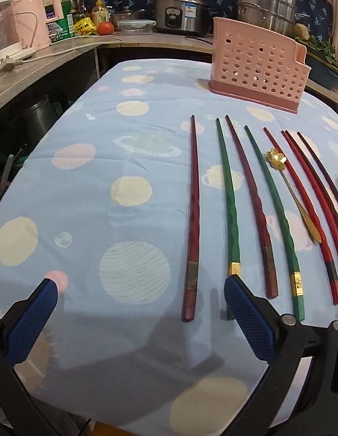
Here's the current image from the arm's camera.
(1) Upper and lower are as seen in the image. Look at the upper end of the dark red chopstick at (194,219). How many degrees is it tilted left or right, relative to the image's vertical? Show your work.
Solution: Ends: upper (192,115); lower (187,322)
Result: 1 degree right.
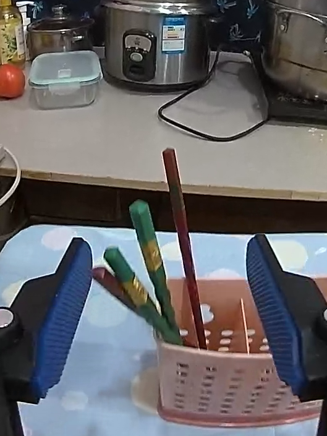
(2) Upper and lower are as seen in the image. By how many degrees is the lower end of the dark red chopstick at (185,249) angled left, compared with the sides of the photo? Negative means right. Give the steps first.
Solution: Ends: lower (203,349); upper (168,148)
Result: -10
